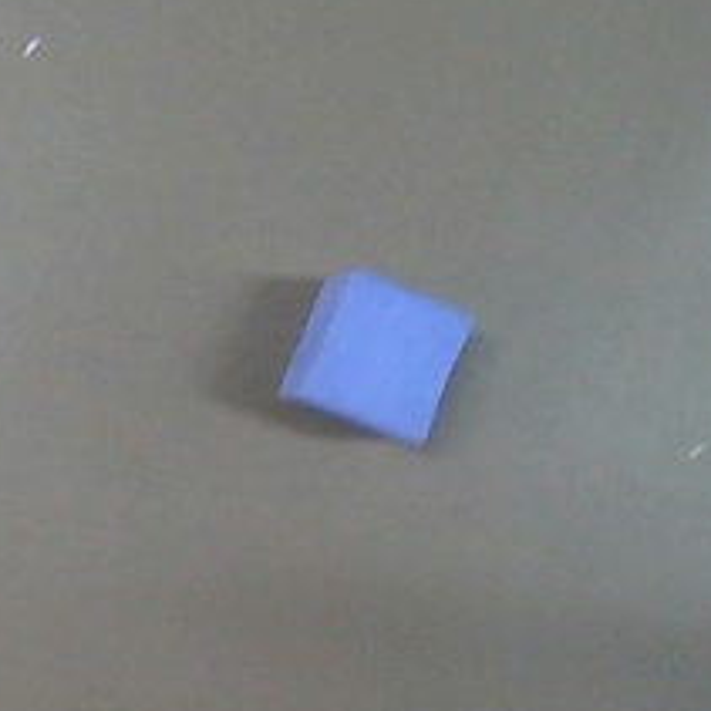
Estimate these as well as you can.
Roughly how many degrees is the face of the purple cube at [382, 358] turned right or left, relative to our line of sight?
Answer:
15 degrees right
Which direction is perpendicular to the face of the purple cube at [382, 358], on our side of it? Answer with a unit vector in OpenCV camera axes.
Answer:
(0.24, -0.03, -0.97)
